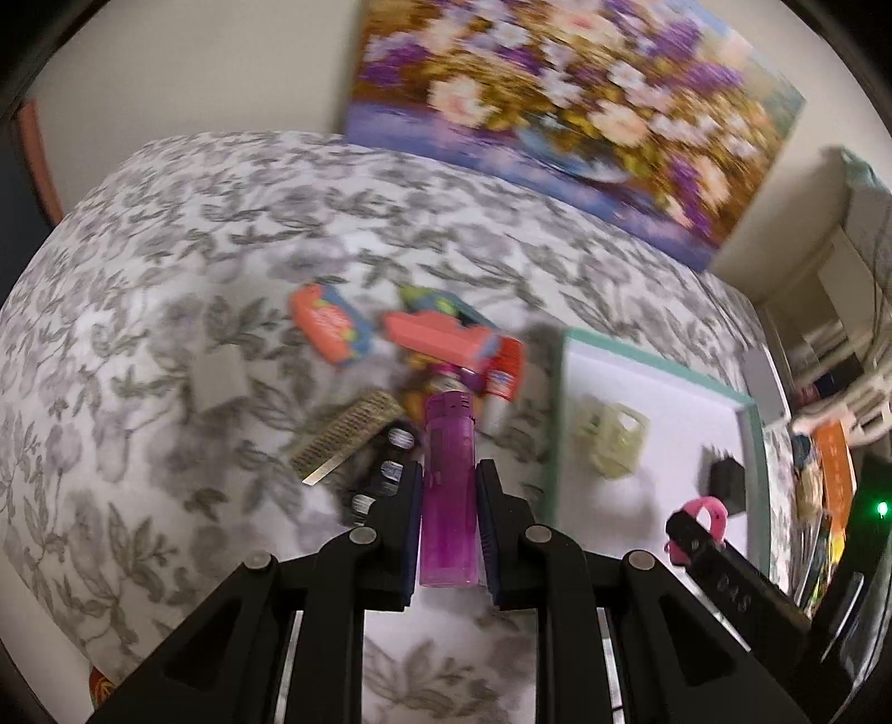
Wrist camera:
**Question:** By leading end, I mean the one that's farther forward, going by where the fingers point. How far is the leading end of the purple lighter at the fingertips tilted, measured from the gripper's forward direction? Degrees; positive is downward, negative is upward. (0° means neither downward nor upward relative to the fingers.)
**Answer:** -50

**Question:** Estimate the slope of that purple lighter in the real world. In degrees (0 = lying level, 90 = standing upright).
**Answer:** 1°

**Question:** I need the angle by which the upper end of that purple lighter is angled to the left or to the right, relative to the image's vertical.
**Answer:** To the left by 1°

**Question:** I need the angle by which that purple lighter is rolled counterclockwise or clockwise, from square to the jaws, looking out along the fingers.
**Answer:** 0°

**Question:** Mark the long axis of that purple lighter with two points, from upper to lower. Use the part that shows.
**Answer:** (x=449, y=391) and (x=450, y=587)

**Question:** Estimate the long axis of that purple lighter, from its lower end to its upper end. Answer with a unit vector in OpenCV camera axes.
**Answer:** x=-0.01, y=-0.88, z=0.48

